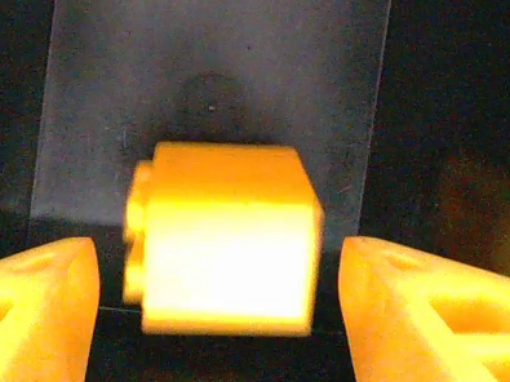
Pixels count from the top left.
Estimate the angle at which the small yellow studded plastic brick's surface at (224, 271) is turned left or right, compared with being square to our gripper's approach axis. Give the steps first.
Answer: Normal (right, down, forward): [0.11, 0.21, -0.97]
Fingers: [-0.07, -0.63, 0.77]
Result: 2° right
